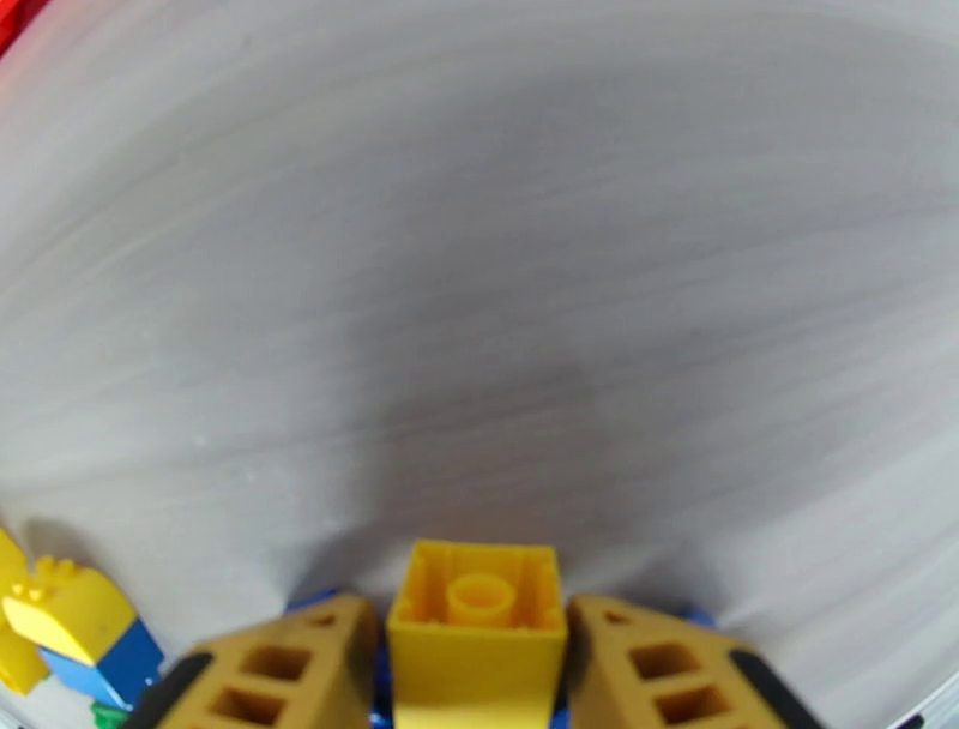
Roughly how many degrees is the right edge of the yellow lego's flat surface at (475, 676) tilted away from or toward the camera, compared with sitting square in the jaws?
toward the camera by 2°
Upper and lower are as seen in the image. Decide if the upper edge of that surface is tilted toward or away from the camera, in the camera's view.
toward the camera
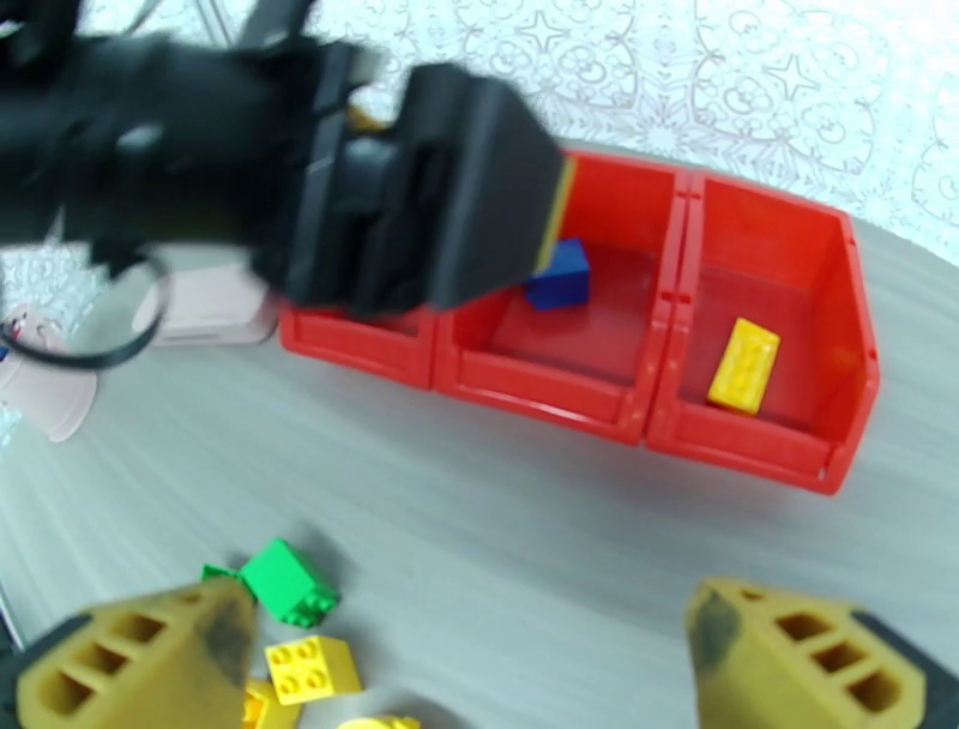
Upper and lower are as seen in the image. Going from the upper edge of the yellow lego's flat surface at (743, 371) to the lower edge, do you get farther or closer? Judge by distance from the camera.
closer
